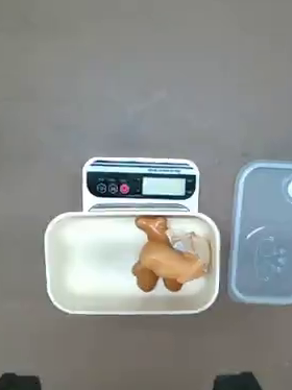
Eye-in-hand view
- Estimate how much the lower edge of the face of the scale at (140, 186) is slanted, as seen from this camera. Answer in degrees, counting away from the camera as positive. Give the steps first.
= Normal (right, down, forward): [-0.01, 0.02, -1.00]
Result: 0
